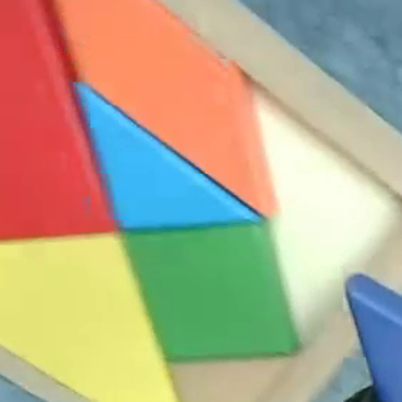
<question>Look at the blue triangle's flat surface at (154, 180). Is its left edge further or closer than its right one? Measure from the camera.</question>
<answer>further</answer>
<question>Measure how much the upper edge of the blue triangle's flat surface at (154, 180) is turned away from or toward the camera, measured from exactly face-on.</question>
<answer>toward by 17°</answer>
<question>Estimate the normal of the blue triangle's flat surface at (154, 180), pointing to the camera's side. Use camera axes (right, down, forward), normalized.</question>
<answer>x=-0.37, y=0.29, z=-0.88</answer>
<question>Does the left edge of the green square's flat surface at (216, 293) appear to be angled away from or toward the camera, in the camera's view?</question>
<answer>away</answer>
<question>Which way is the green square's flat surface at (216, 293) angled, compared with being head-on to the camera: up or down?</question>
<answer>down</answer>
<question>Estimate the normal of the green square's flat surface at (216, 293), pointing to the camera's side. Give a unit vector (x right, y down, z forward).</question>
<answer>x=-0.37, y=0.28, z=-0.89</answer>
